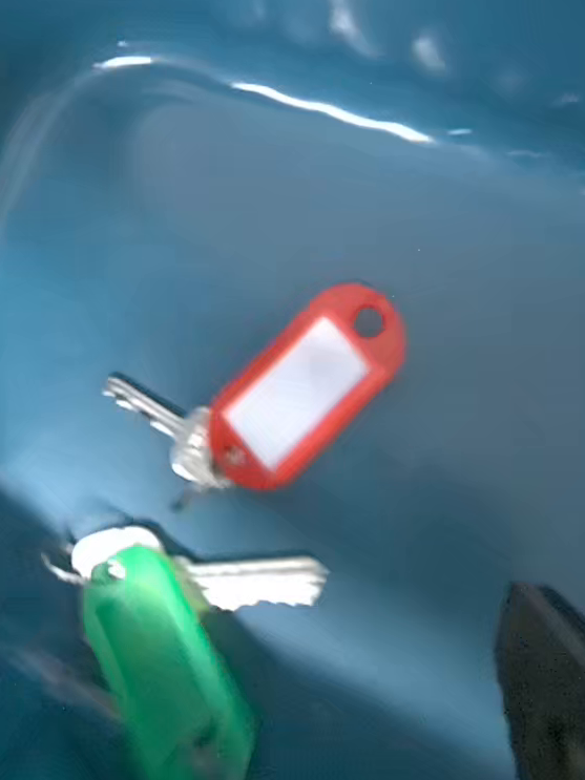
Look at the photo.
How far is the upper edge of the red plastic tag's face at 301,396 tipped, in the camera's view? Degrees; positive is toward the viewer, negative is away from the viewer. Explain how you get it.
Normal (right, down, forward): [0.02, 0.06, -1.00]
Result: 4
